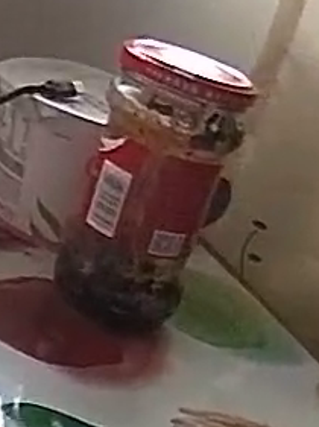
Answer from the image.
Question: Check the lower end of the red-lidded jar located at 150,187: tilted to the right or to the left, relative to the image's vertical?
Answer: Left.

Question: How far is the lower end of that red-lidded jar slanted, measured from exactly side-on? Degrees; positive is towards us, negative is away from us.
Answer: -18

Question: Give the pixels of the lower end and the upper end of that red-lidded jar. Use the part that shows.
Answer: 103,324 and 195,51

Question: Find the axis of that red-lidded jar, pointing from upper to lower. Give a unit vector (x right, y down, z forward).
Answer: [-0.32, 0.89, 0.33]

